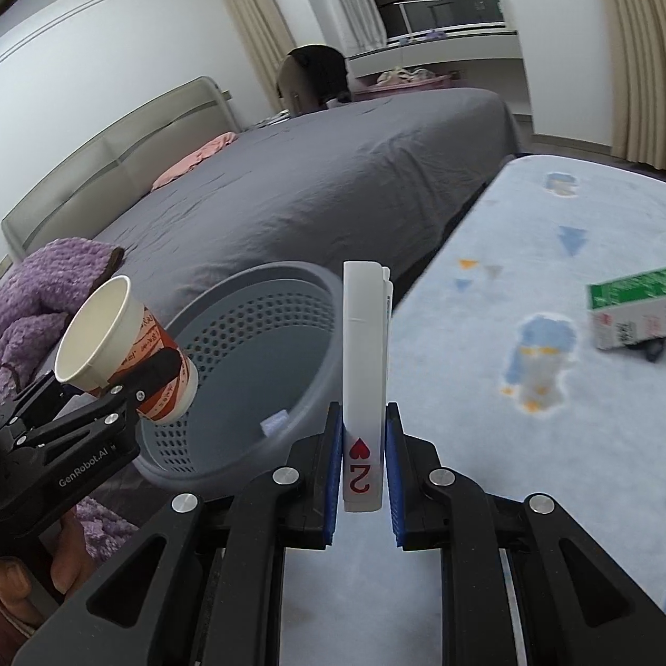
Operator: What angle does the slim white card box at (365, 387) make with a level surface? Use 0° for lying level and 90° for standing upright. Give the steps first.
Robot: Ends: upper (367, 261); lower (362, 512)
Axis, lower to upper (right, down, forward): x=0.01, y=-1.00, z=-0.04
Up: x=-0.33, y=-0.64, z=-0.69
Result: 42 degrees.
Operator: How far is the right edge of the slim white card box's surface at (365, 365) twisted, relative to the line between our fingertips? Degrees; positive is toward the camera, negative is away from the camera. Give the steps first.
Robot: Normal (right, down, forward): x=-0.03, y=0.03, z=-1.00
Line between the fingertips: x=1.00, y=0.00, z=-0.09
Result: -3
